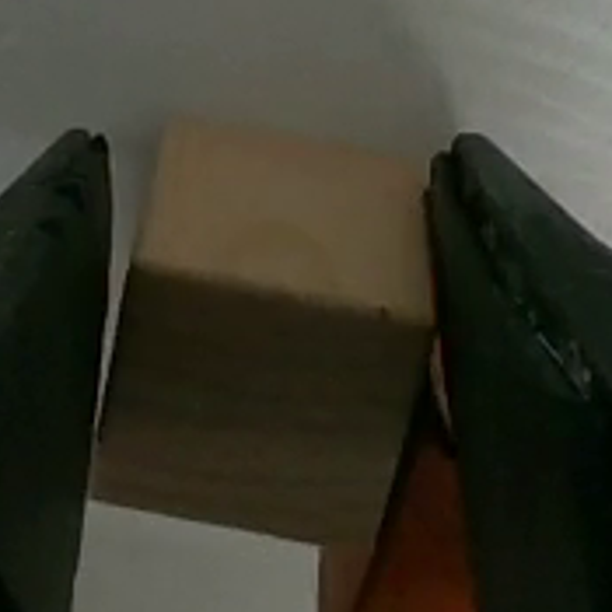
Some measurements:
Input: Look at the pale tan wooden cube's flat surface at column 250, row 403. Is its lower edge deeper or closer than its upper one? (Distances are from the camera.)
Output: Deeper
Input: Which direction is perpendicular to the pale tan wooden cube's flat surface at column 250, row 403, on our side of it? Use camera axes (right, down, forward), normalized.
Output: (-0.08, 0.56, -0.82)
